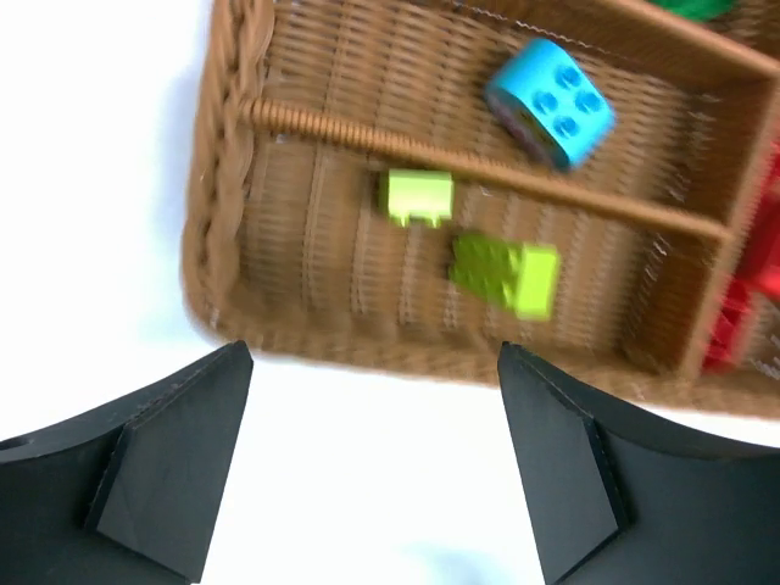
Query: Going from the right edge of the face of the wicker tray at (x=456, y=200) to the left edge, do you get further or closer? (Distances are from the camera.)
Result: closer
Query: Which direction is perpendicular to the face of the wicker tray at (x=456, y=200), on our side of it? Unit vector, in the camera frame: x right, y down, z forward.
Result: (0.20, 0.21, -0.96)
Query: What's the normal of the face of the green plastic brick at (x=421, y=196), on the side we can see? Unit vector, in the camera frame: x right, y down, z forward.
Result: (0.15, 0.25, -0.96)
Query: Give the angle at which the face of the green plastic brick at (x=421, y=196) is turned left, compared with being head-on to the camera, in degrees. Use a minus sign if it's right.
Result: -12
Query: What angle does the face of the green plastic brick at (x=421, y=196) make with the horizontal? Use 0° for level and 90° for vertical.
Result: 2°
